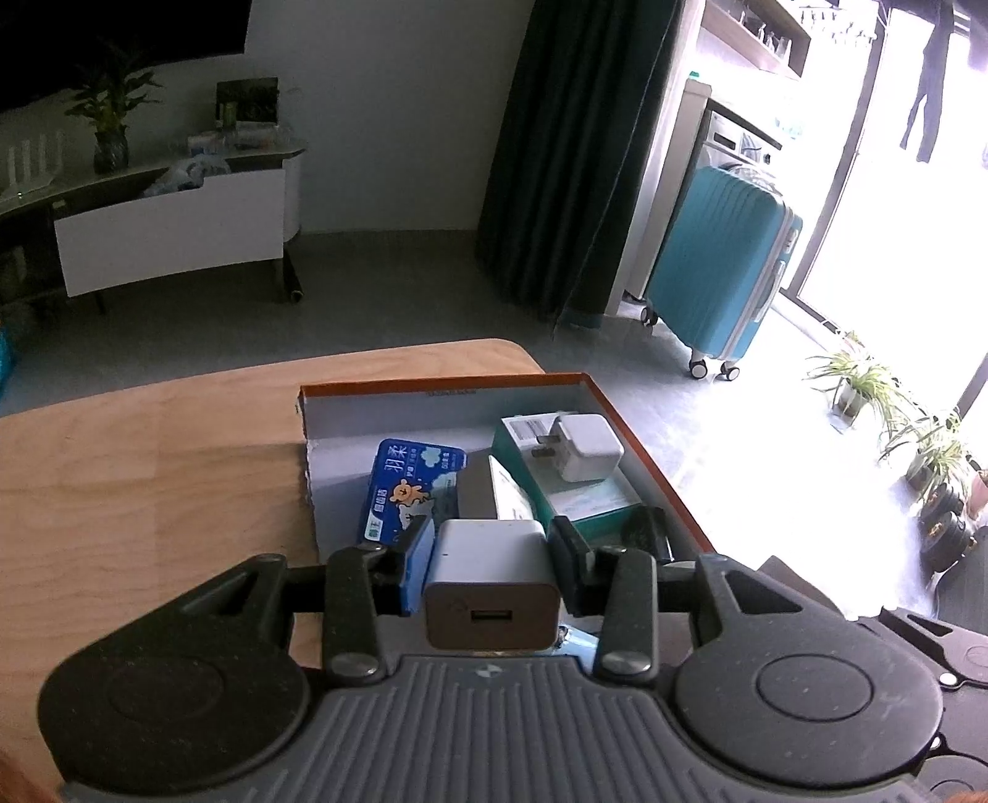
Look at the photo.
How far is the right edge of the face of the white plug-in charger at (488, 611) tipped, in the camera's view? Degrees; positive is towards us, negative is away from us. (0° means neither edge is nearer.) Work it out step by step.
Normal (right, down, forward): [-0.07, 0.17, -0.98]
Result: 6
